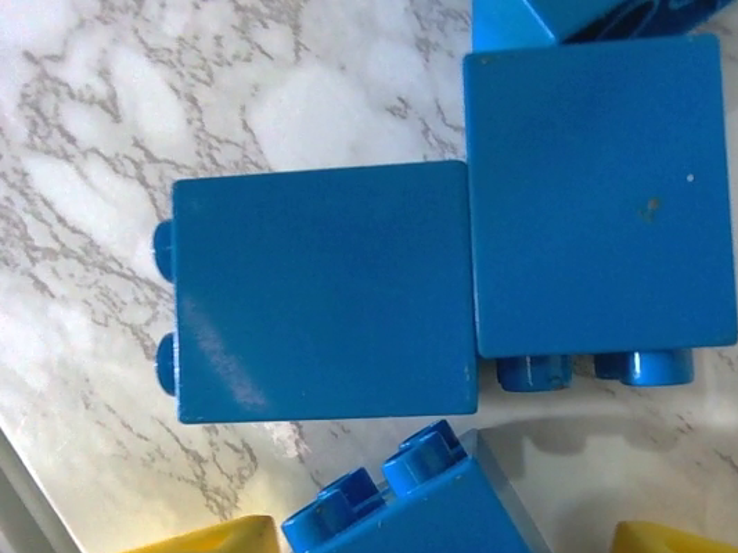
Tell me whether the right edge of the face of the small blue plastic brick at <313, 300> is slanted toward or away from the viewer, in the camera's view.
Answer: Toward the viewer
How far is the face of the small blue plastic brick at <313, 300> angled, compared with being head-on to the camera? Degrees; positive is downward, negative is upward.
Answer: -7
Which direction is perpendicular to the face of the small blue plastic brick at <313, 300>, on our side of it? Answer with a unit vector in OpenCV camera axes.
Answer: [-0.22, -0.16, -0.96]
